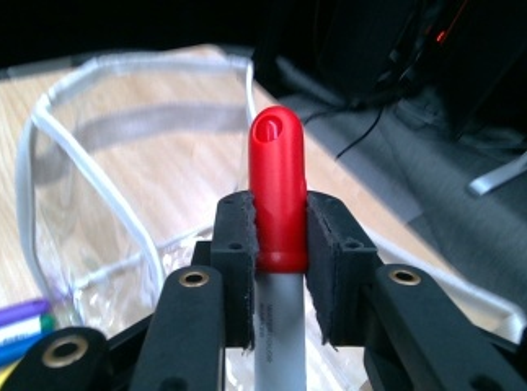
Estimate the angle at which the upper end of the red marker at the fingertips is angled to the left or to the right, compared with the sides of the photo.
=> 5 degrees left
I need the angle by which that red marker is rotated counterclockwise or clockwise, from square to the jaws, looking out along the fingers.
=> 4 degrees CCW
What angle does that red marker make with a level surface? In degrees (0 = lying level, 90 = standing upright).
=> 24 degrees
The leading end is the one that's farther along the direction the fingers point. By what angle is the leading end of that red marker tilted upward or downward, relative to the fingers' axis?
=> 56 degrees up
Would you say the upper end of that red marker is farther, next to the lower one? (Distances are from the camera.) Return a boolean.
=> True
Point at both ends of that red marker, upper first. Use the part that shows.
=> (273, 106) and (286, 273)
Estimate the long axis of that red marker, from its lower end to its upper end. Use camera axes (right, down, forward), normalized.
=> x=-0.06, y=-0.96, z=0.27
